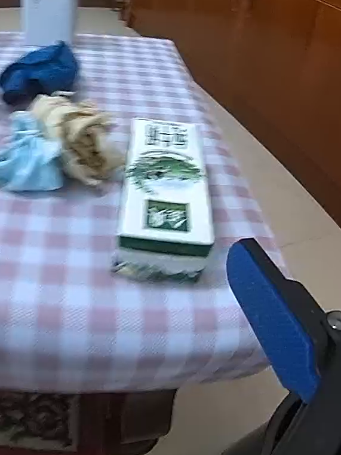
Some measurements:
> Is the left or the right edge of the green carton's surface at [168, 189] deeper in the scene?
Right
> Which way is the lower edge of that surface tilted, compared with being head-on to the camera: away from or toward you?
Toward
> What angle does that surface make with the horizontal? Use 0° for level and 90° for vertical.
2°
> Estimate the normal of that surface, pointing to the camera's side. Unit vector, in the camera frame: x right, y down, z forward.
x=0.18, y=-0.68, z=-0.72
